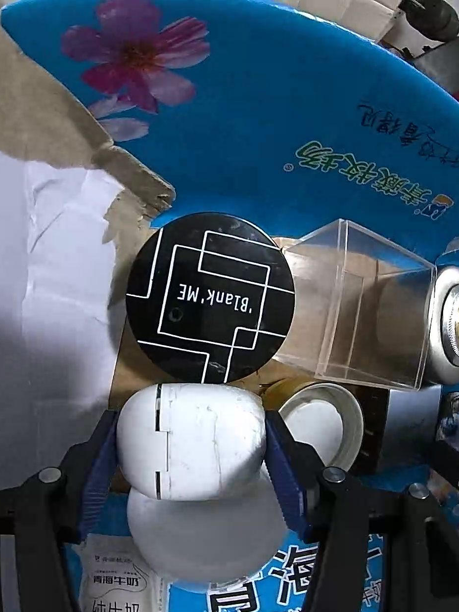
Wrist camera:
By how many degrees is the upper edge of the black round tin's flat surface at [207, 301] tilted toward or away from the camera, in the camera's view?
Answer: Toward by 2 deg.
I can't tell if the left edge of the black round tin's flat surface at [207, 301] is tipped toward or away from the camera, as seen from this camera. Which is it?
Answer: Toward.
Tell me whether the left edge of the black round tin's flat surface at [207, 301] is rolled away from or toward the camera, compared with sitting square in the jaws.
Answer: Toward.
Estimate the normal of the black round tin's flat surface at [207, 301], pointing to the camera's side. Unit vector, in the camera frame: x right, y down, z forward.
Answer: [0.28, 0.04, -0.96]
